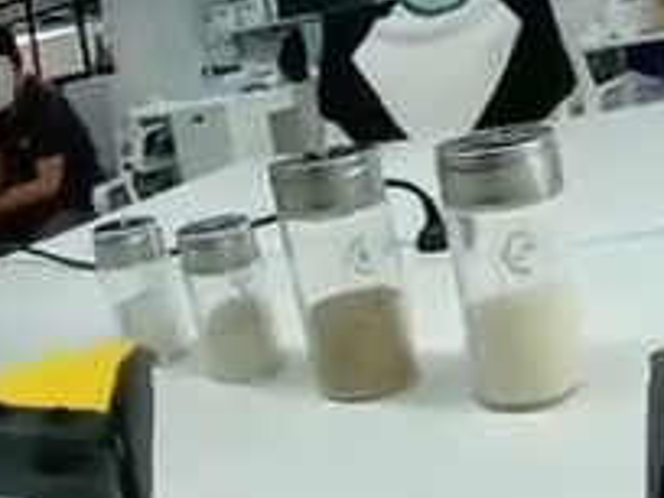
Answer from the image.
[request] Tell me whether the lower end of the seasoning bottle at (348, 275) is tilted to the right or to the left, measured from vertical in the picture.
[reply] Right
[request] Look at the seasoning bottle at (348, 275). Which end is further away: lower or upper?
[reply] Lower
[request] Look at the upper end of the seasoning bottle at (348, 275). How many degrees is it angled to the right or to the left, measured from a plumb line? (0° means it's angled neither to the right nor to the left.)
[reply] Right by 1°
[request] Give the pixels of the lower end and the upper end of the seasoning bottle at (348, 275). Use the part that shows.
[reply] (373, 399) and (325, 150)
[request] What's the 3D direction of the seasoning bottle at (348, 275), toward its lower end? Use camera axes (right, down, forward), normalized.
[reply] [0.18, 0.95, 0.25]
